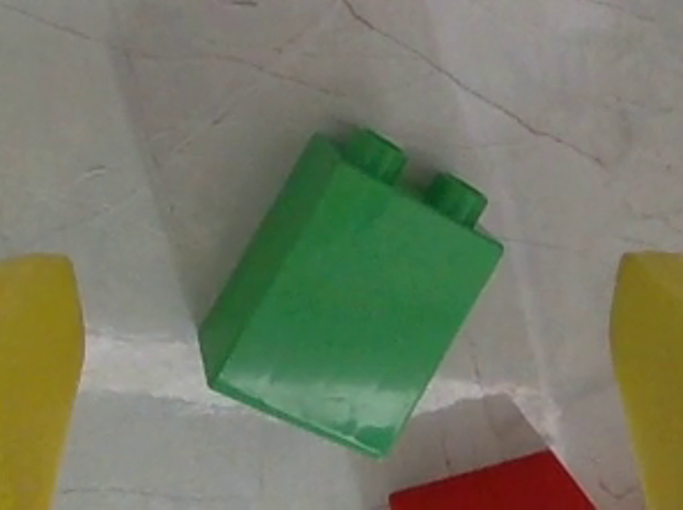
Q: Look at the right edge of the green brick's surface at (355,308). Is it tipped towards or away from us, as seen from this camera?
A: away
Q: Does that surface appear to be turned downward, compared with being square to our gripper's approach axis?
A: no
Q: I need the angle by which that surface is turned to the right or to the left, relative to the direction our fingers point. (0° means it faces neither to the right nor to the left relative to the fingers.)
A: 15 degrees right
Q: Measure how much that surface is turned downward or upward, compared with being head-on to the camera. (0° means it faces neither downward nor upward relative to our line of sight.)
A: 26 degrees down
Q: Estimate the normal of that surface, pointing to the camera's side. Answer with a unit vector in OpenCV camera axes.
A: x=0.24, y=0.38, z=-0.89
